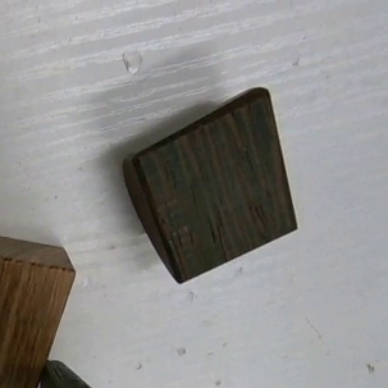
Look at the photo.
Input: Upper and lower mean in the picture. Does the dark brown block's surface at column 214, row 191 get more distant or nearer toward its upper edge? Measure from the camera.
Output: nearer
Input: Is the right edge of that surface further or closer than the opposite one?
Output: further
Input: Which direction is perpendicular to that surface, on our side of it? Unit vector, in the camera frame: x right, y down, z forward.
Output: [0.40, 0.33, -0.86]
